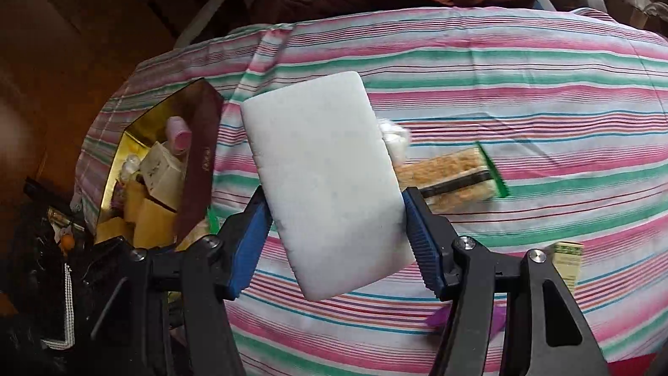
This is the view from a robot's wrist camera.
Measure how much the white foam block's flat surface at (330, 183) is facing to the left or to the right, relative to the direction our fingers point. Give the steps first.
Normal (right, down, forward): x=0.15, y=0.02, z=-0.99
Fingers: x=0.01, y=-0.49, z=0.87
Result: to the right by 10 degrees

